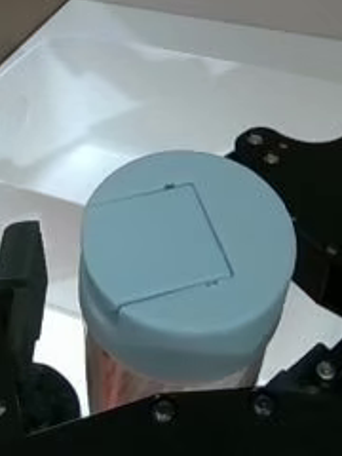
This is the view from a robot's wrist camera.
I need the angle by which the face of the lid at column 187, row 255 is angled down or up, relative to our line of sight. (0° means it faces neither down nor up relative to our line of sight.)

Up by 37°.

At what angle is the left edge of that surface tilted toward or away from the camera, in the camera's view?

Toward by 4°.

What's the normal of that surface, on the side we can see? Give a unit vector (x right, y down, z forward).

(0.03, -0.63, -0.78)

